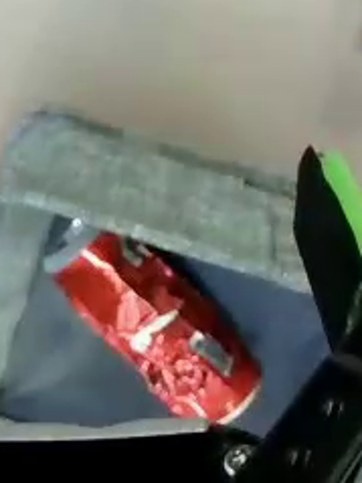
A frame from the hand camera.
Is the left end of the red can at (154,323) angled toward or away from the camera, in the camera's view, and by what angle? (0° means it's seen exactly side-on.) 19 deg toward the camera
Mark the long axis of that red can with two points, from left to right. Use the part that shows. (65,234) and (244,410)
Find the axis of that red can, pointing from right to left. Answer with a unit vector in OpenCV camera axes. [-0.67, -0.70, -0.27]
